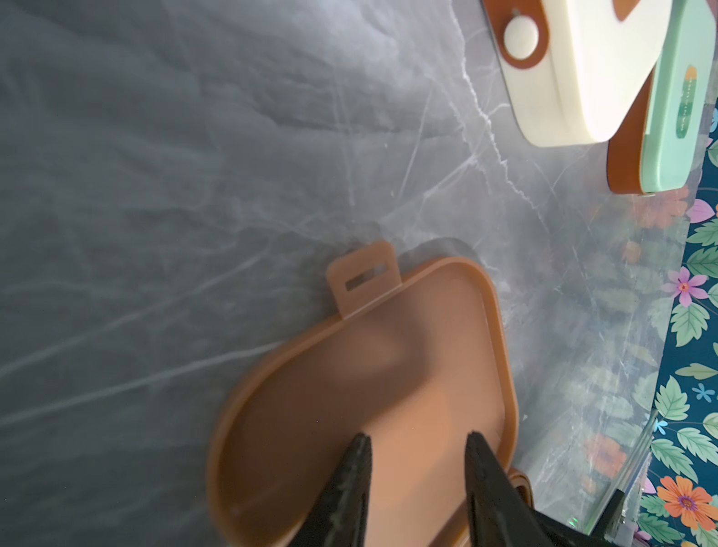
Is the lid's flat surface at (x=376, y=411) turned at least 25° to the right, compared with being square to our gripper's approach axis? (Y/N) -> Y
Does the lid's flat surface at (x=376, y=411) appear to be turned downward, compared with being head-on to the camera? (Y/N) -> Y
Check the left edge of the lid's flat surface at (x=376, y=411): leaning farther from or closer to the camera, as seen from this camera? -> Closer.
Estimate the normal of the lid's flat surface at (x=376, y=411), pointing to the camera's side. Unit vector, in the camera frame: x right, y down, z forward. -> x=0.49, y=0.17, z=-0.86
